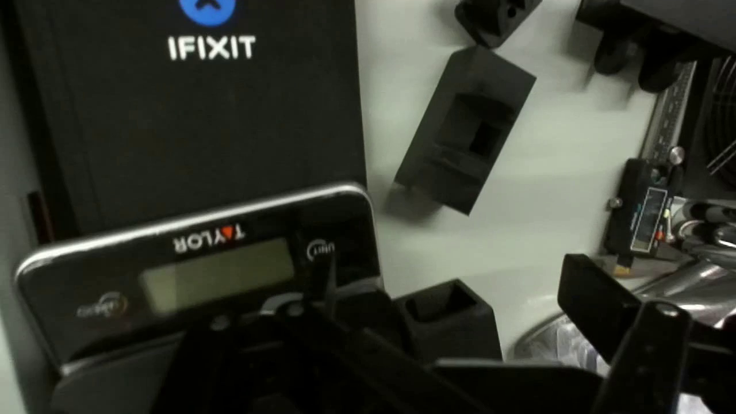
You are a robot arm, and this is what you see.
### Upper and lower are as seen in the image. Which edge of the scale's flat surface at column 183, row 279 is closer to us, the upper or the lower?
The upper edge.

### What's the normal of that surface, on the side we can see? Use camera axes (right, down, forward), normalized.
x=0.29, y=0.27, z=-0.92

